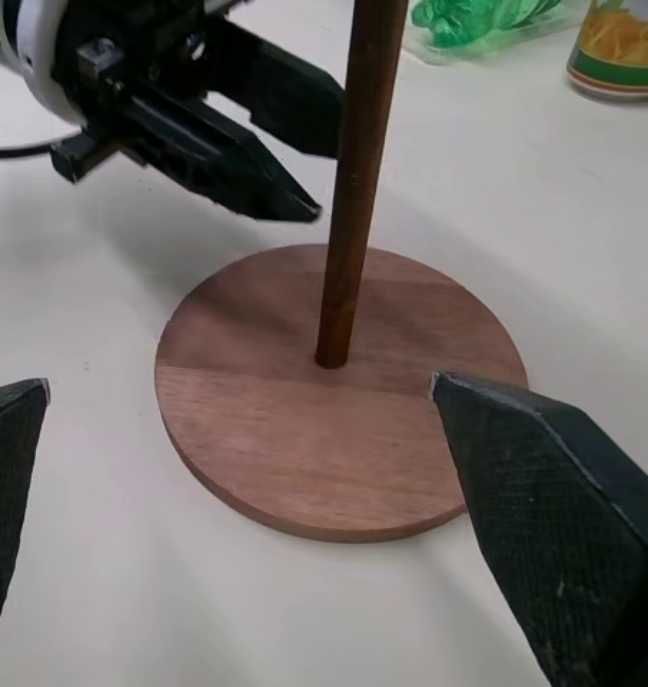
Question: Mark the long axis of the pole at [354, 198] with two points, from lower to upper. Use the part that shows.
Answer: [329, 368] and [383, 0]

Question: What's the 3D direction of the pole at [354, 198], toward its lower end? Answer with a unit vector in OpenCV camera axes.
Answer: x=-0.09, y=0.67, z=0.74

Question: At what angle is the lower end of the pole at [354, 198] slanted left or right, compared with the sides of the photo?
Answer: 8 deg left

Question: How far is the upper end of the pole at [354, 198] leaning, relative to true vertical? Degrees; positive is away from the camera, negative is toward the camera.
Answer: 0

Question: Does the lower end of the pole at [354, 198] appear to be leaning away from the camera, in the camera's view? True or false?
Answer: true

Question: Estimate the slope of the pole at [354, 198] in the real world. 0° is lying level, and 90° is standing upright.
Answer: 89 deg

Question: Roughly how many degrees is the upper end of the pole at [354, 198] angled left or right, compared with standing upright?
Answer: 1 deg right

